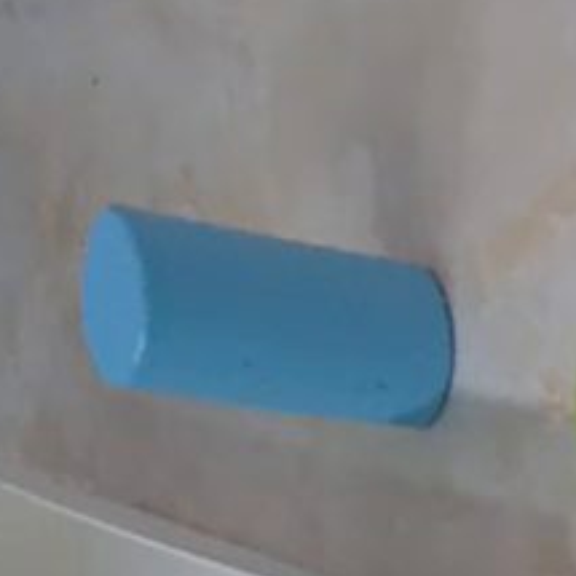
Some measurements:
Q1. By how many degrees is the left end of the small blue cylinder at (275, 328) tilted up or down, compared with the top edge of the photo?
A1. 10 degrees up

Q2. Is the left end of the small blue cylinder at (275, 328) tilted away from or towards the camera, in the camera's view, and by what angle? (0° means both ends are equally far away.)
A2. 24 degrees towards

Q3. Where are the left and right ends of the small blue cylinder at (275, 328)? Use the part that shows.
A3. (80, 293) and (453, 360)

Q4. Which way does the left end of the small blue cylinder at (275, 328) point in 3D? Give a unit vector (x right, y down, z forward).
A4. x=-0.91, y=-0.09, z=-0.41

